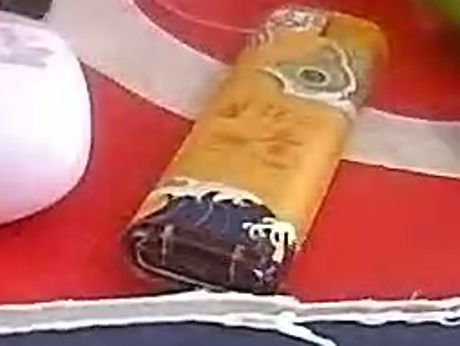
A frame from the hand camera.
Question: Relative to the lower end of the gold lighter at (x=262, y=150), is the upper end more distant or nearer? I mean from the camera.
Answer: More distant

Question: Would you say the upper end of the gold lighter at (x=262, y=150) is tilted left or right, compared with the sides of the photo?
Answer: Right

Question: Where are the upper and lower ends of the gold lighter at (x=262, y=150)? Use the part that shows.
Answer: (x=340, y=2) and (x=183, y=299)

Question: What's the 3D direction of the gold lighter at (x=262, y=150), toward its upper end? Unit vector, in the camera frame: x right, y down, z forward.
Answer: x=0.29, y=-0.52, z=0.80

